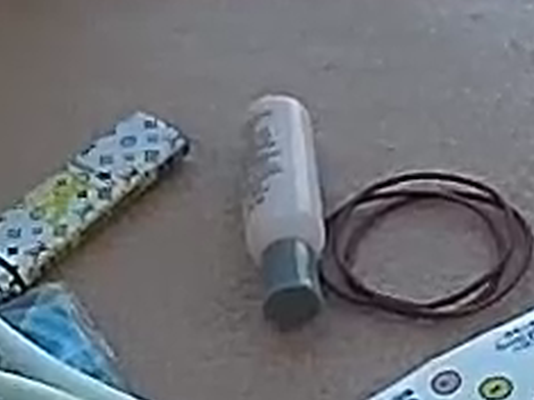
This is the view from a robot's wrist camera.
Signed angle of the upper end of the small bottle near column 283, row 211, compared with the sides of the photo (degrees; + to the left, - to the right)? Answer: 4
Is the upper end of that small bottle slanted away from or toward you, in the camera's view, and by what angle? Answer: away by 42 deg
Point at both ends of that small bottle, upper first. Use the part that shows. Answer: column 274, row 93 and column 291, row 328
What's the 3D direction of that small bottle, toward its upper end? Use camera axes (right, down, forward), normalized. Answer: x=-0.05, y=-0.74, z=0.67
